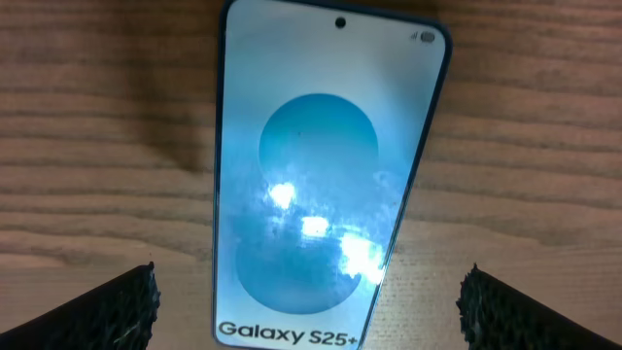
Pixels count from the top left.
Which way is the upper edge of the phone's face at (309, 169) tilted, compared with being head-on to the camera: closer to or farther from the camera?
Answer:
Closer to the camera
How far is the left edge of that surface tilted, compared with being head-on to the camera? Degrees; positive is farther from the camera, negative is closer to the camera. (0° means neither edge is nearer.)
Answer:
-1
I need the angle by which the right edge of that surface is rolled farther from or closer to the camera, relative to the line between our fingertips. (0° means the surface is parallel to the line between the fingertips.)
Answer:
1 degree farther from the camera
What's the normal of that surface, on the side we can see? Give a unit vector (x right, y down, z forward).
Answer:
(0.01, 0.41, -0.91)
